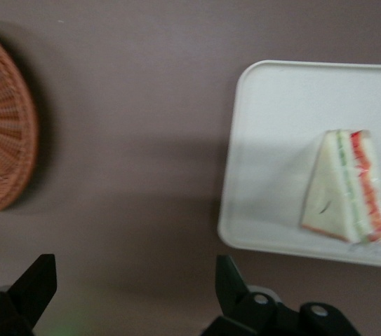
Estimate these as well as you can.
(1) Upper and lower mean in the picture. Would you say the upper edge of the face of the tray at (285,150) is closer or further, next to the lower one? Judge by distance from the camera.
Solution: closer
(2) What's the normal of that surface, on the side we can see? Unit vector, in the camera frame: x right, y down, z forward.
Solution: x=-0.05, y=0.27, z=-0.96
